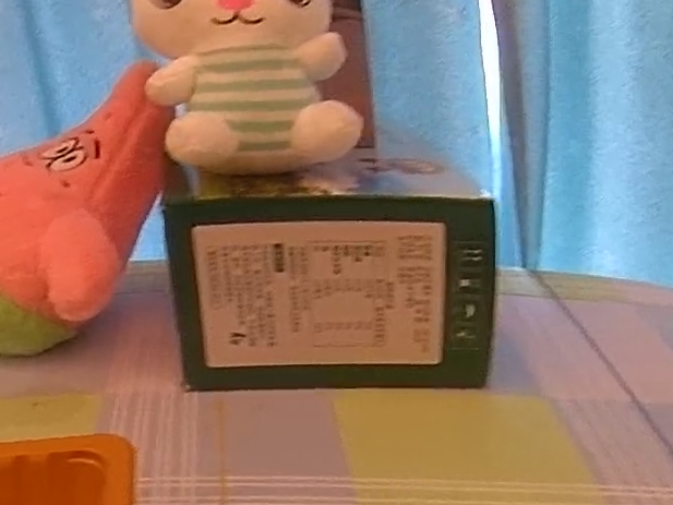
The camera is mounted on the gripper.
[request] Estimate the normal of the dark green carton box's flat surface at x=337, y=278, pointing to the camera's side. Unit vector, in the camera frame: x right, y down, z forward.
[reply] [0.14, 0.29, -0.95]
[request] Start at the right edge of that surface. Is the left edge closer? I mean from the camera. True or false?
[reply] True.
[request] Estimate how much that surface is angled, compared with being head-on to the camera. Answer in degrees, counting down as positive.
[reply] 19
